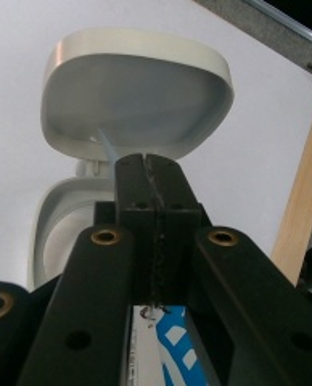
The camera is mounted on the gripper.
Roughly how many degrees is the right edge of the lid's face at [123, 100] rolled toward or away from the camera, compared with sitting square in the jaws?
Away from the camera by 3 deg.
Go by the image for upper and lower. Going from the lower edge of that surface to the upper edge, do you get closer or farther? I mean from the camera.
Closer.
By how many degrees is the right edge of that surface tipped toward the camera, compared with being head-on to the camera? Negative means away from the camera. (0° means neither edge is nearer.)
-6
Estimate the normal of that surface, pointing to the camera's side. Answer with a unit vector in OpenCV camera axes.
(0.09, 0.93, -0.34)
